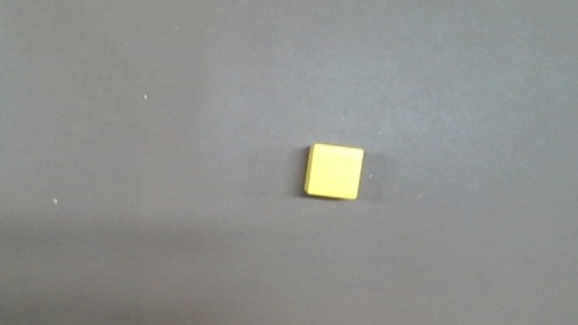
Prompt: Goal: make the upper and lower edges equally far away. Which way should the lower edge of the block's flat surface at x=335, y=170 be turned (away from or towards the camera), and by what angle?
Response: Turn it towards the camera by 3°

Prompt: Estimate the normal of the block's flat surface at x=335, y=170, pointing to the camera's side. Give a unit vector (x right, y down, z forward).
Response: x=0.01, y=0.04, z=-1.00

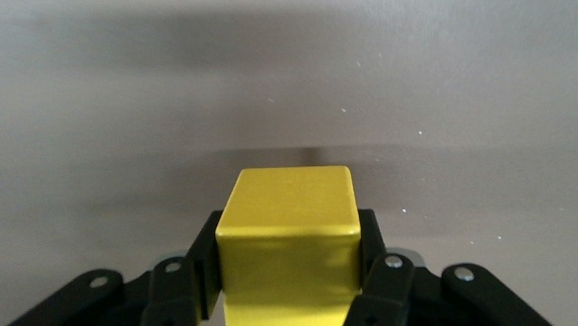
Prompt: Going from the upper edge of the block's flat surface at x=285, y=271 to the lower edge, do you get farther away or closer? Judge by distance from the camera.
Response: Farther away

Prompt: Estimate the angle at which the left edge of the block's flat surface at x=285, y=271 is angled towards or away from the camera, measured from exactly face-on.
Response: Away by 5°

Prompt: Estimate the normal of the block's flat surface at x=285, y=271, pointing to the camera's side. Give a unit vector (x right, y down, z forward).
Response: x=-0.08, y=0.33, z=-0.94

